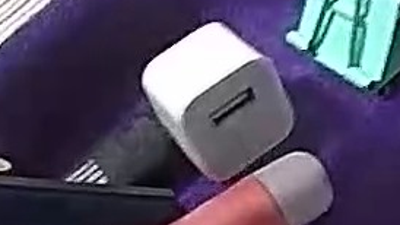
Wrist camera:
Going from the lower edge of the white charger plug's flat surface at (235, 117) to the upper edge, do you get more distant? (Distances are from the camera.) No
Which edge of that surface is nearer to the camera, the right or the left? Left
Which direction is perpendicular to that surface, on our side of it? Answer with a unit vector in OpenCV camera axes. x=0.37, y=0.36, z=-0.85
